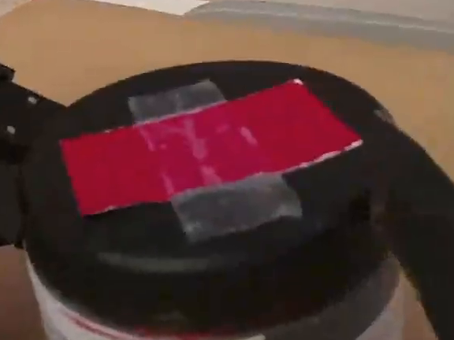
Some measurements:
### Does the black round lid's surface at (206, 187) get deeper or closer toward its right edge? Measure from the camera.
Closer.

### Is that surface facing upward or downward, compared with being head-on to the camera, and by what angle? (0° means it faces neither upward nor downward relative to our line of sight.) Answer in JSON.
{"direction": "up", "degrees": 54}

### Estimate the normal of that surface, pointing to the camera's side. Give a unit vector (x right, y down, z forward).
(-0.08, -0.82, -0.57)

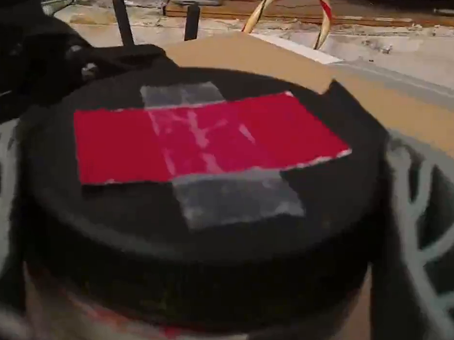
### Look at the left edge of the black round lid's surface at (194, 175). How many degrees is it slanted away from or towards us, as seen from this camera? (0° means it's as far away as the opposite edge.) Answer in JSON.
{"direction": "towards", "degrees": 2}

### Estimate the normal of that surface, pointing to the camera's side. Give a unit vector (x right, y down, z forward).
(0.06, -0.77, -0.64)

